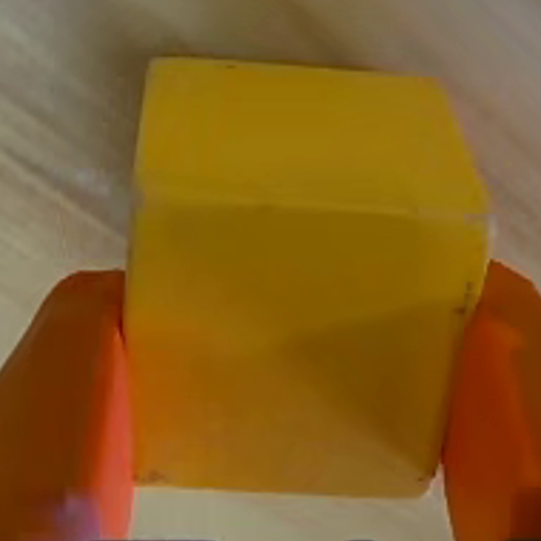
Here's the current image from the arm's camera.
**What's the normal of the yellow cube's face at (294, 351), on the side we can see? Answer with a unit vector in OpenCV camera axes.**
x=0.00, y=0.57, z=-0.82

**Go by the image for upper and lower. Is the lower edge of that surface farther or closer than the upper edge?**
farther

